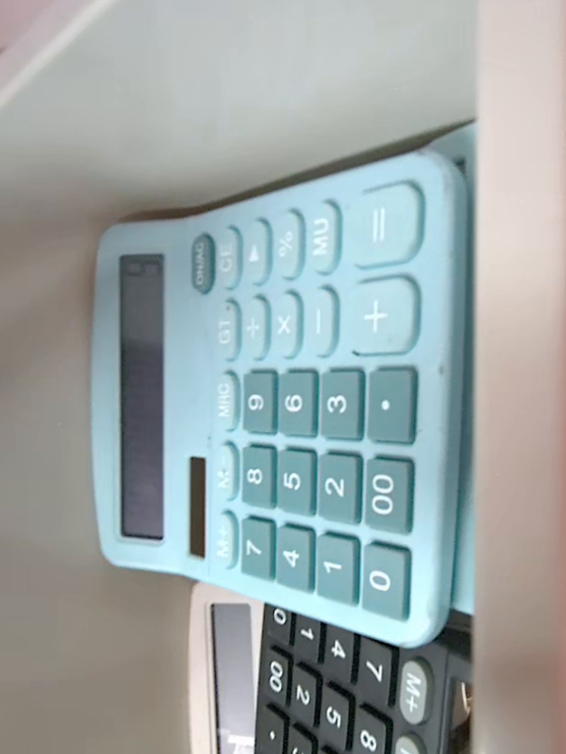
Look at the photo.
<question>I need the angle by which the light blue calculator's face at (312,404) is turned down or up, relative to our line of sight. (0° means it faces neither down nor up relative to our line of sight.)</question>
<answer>0 deg</answer>
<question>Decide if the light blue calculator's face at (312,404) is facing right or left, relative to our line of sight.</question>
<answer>left</answer>
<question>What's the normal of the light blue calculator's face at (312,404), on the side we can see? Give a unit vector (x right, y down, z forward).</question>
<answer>x=-0.74, y=-0.02, z=-0.67</answer>
